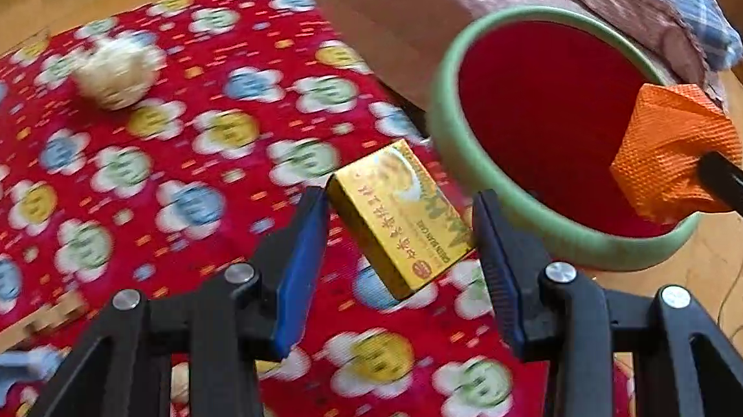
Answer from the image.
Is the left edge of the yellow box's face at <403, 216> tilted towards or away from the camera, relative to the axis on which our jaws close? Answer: towards
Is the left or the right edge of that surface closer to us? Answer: left
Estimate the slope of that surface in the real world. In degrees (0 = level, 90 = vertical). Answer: 9 degrees
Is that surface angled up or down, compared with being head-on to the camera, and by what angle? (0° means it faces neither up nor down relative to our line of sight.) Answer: 19 degrees up
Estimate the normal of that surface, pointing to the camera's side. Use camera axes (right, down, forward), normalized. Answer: [0.22, -0.33, -0.92]
